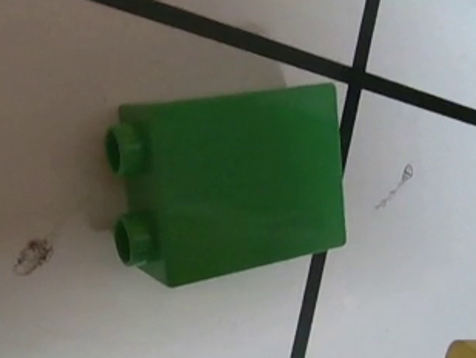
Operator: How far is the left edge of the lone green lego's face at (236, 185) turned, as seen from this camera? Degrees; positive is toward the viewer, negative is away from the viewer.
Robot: 30
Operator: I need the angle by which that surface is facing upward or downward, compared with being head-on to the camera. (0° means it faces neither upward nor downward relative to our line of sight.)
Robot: 8 degrees downward
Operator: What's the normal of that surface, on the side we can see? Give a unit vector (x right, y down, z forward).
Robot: [0.50, 0.11, -0.86]
